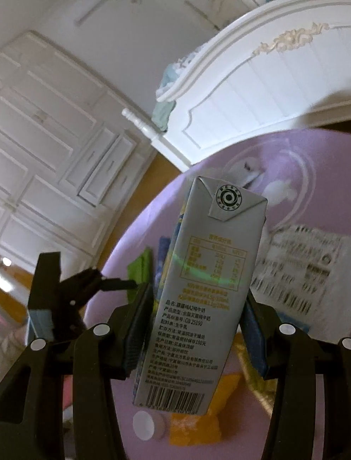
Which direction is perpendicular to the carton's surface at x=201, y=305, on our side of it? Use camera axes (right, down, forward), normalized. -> [0.04, -0.18, -0.98]
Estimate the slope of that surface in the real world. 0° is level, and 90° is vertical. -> 54°
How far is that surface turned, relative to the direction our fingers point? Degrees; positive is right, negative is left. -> 6
